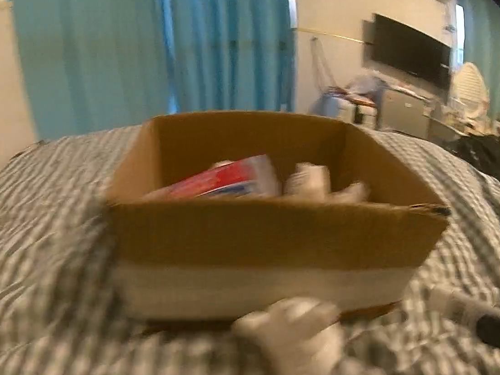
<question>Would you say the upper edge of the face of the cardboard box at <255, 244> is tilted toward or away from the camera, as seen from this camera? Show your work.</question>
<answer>Normal (right, down, forward): (0.15, 0.42, -0.89)
Result: Toward</answer>
